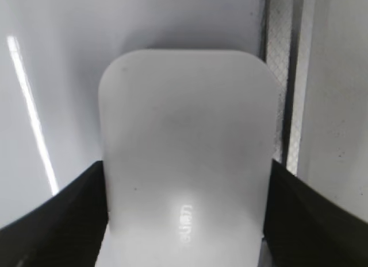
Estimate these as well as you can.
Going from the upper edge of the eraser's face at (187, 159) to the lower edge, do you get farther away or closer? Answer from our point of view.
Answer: Farther away.
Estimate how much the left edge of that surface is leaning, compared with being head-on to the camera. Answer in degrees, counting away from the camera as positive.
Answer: 0
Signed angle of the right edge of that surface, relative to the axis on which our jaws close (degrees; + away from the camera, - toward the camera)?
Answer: -2
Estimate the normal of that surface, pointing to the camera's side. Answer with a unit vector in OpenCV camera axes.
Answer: [-0.01, 0.31, -0.95]
